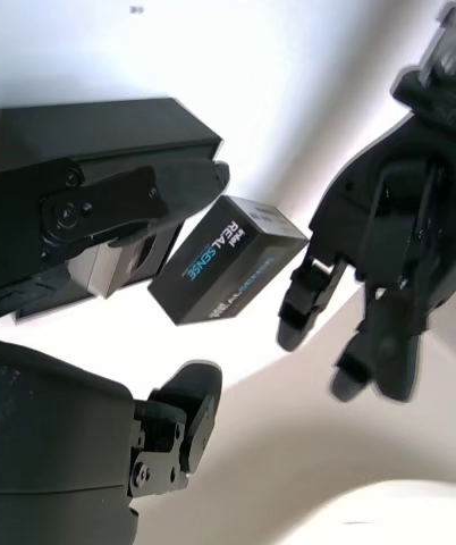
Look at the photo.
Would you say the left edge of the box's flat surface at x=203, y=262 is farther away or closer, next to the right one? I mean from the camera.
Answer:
farther away
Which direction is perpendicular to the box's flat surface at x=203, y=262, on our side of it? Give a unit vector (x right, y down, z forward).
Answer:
[-0.44, 0.08, -0.90]
